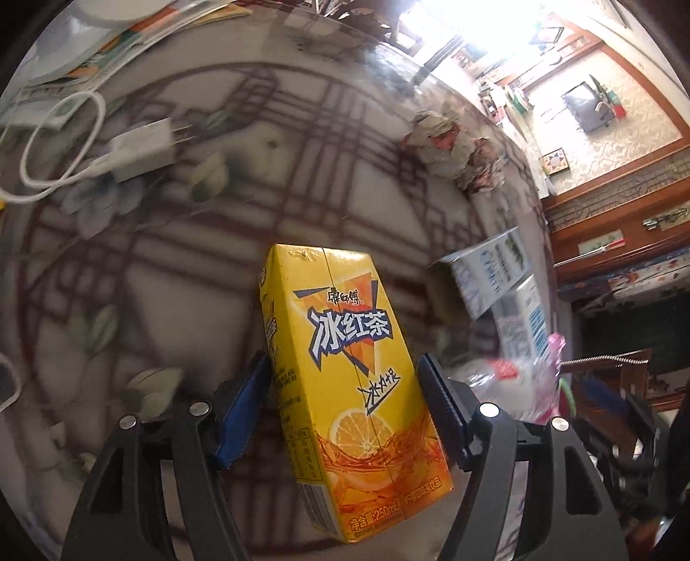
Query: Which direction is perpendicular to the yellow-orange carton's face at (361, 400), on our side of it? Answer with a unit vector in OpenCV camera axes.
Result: [0.42, -0.52, -0.74]
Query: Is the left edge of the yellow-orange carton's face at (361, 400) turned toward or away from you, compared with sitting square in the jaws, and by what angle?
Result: Toward me by 24 degrees
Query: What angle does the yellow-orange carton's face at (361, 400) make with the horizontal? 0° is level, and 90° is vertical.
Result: 17 degrees
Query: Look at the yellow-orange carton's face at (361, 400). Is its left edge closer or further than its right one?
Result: Closer
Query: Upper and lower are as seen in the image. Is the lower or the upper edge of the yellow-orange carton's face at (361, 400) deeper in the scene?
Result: The upper edge
